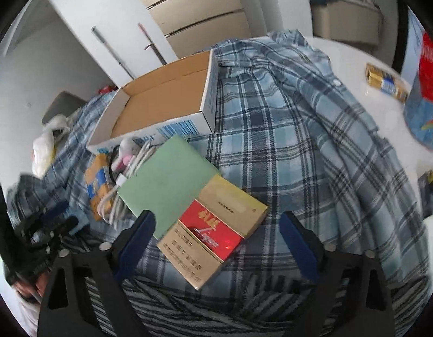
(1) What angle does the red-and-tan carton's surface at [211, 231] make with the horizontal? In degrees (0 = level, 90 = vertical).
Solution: 1°
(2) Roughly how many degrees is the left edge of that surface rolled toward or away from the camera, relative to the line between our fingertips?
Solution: away from the camera by 19°
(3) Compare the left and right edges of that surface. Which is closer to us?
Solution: the right edge
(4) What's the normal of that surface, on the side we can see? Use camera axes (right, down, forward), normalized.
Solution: [-0.32, -0.45, -0.83]
